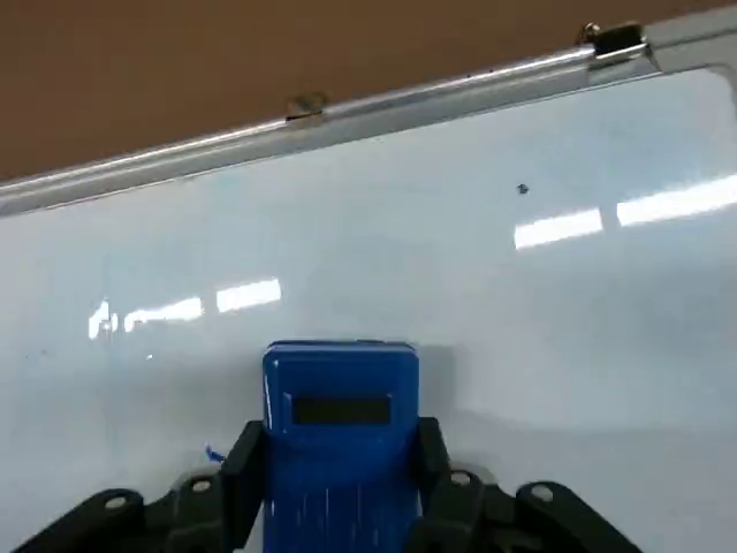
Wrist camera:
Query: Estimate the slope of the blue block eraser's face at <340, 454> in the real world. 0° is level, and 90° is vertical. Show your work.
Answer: Normal (right, down, forward): x=0.03, y=-0.04, z=-1.00
Up: x=-0.19, y=-0.05, z=-0.98
Result: 12°
